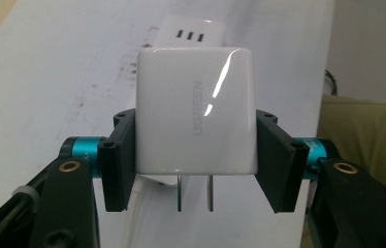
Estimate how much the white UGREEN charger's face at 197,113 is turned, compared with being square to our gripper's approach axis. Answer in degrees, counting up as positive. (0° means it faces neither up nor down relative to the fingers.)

24

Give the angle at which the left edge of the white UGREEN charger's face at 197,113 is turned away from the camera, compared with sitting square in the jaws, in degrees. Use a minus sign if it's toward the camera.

2

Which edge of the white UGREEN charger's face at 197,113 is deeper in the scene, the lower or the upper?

upper

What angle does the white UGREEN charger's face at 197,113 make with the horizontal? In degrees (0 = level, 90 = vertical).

14°

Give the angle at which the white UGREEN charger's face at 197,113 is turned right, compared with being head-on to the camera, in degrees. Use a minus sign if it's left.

5

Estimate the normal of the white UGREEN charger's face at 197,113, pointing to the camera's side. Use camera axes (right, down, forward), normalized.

(0.06, -0.11, -0.99)

